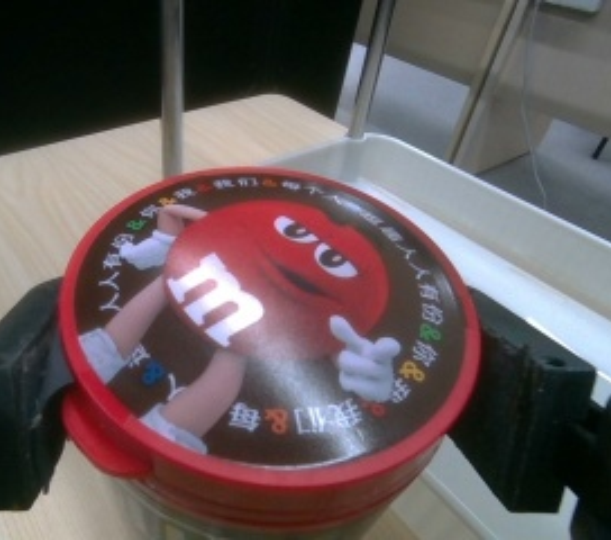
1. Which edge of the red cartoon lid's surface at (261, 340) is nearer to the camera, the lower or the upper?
lower
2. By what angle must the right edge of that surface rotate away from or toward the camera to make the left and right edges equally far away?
turn it toward the camera by 9°
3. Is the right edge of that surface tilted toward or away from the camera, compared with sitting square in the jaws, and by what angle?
away by 1°
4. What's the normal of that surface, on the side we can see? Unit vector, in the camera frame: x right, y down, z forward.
(0.18, -0.67, -0.72)
